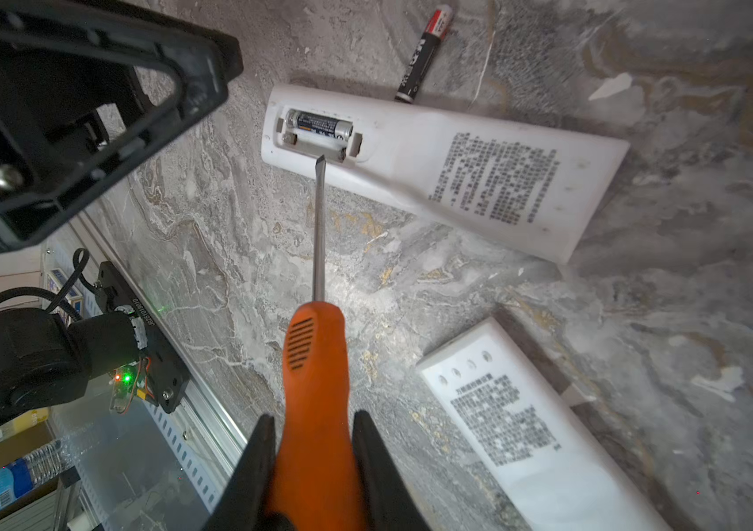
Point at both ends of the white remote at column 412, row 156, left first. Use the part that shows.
column 265, row 111 and column 597, row 212
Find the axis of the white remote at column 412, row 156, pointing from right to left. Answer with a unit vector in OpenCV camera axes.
(-0.88, -0.41, 0.23)
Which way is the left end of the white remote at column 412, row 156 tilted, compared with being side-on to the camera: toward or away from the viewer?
Away
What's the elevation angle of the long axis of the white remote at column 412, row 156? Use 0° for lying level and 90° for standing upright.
2°
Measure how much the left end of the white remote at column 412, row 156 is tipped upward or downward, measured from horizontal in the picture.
17° up
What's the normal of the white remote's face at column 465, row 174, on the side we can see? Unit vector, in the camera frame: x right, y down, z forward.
(-0.31, 0.16, -0.94)
